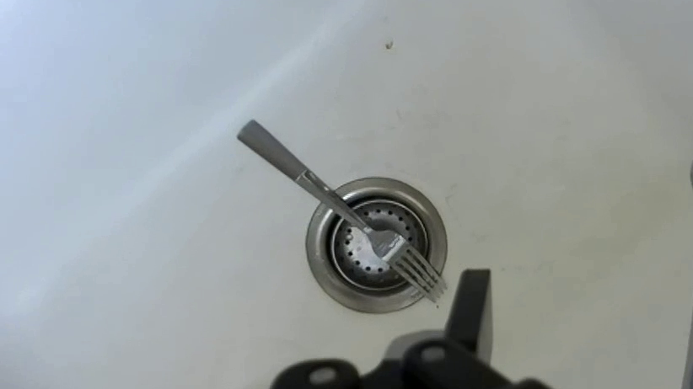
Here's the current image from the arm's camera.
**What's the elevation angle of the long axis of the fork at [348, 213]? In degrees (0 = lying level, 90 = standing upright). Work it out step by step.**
Ends: right [444, 292]; left [243, 126]
Axis, left to right (right, down, forward): (0.75, 0.65, -0.10)
Up: (-0.21, 0.04, -0.98)
Result: 2 deg

